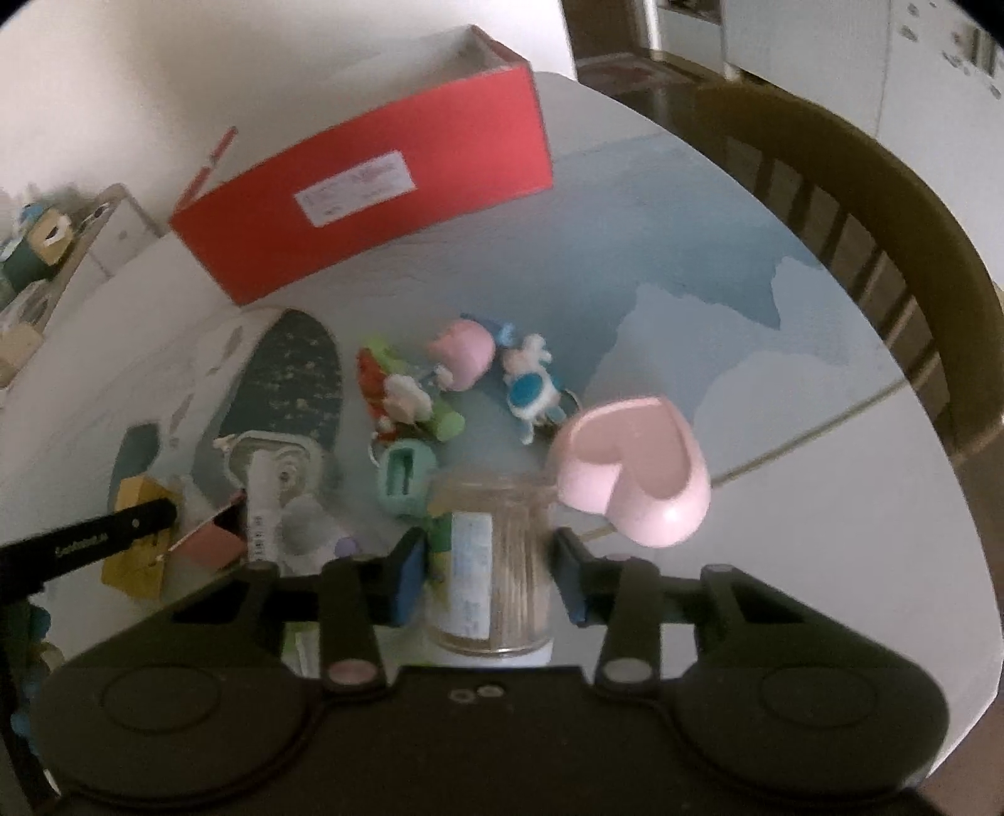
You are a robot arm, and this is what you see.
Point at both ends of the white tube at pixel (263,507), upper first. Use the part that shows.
(264,449) and (265,565)
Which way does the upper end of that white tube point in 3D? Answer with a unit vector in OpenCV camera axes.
(-0.22, -0.83, 0.51)
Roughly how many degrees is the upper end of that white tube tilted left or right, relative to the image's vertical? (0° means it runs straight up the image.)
left by 1 degree
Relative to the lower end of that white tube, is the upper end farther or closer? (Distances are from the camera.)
farther
